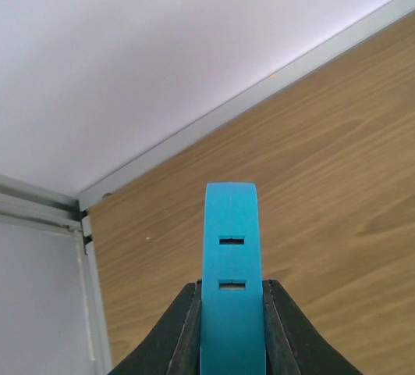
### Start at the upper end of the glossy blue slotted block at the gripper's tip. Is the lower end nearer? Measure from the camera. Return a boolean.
true

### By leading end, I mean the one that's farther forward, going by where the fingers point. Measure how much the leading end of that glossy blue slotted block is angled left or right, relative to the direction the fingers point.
left by 1 degree

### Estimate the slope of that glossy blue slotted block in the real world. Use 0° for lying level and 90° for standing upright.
9 degrees

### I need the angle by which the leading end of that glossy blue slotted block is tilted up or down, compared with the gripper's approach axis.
up by 36 degrees

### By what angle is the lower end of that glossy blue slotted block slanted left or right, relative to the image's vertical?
right by 1 degree

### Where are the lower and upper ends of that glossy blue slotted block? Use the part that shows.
234,374 and 230,183

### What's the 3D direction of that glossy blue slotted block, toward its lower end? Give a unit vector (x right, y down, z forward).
(-0.02, 0.87, -0.49)

